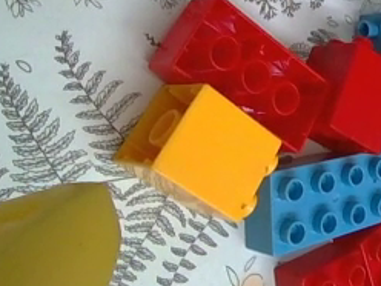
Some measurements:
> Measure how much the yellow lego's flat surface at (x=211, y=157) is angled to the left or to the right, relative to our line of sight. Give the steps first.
Normal (right, down, forward): x=0.46, y=0.07, z=-0.89
Result: To the right by 29°.
